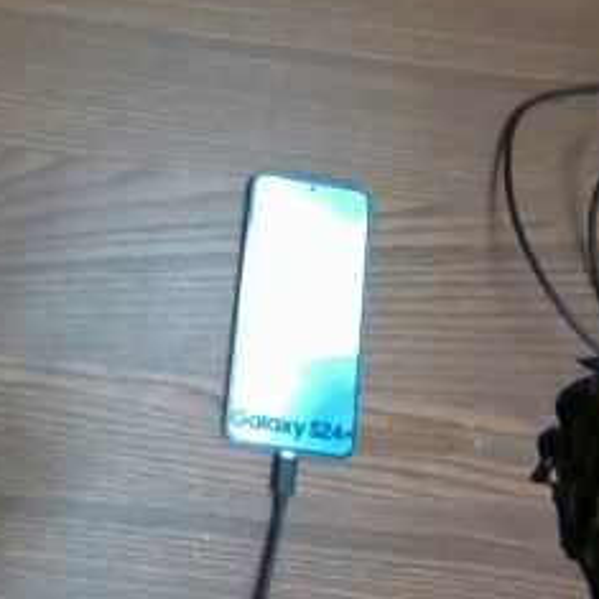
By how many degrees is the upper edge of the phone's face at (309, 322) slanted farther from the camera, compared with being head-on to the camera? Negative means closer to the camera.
4
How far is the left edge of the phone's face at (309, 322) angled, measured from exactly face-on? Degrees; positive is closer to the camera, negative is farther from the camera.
19
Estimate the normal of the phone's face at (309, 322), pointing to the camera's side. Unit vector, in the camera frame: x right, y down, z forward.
(0.32, -0.08, -0.94)
